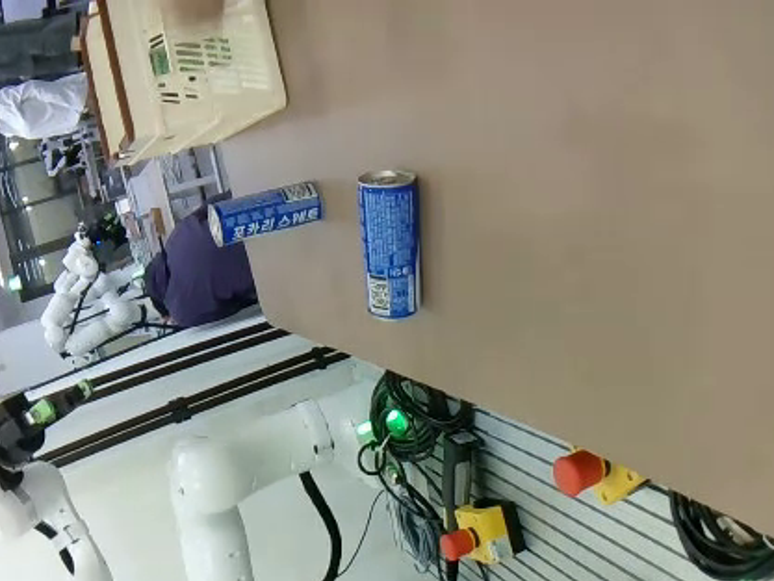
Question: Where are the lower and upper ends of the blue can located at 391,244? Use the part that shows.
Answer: 398,318 and 384,171

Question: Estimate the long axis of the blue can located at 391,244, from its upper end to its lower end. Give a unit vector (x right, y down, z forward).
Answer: (0.09, 0.91, 0.40)

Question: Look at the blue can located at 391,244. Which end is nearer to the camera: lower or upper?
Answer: the upper end

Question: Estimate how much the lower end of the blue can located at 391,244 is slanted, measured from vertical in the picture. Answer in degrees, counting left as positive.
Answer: -6

